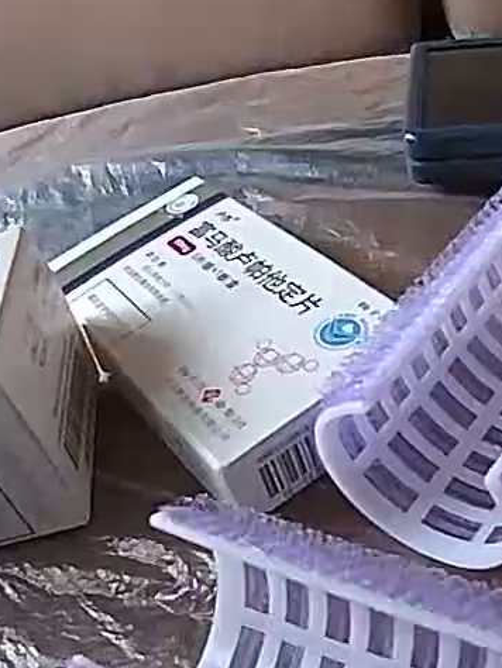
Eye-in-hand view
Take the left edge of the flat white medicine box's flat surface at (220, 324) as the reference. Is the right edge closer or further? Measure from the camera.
closer
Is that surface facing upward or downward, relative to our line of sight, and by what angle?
upward by 51 degrees
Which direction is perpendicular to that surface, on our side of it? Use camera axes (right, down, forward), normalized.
[-0.25, -0.74, -0.63]
